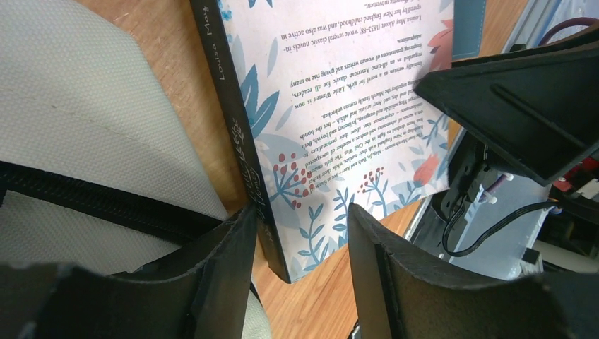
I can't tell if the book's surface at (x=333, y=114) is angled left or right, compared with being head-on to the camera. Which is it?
right
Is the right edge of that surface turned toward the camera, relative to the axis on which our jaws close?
no
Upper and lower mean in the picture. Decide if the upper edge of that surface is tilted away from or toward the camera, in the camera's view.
toward the camera
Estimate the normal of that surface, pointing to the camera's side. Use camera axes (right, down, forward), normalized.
(0.57, 0.26, -0.78)
